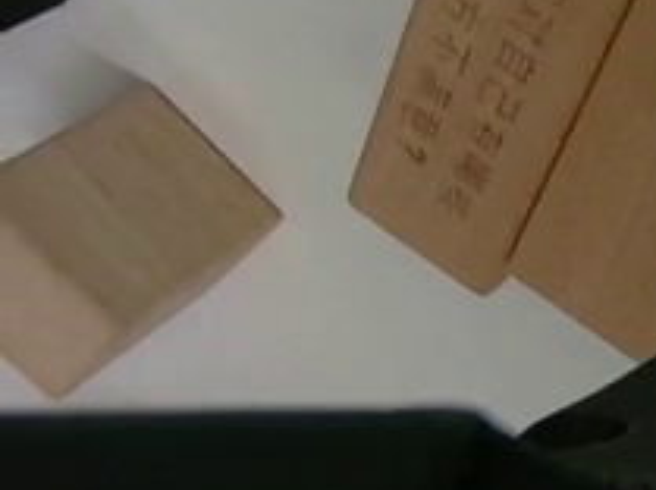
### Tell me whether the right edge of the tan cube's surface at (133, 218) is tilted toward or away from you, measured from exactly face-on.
Away

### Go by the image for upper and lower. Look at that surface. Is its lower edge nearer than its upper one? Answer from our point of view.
Yes

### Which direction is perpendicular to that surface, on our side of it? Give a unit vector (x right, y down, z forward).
(0.37, -0.36, -0.86)

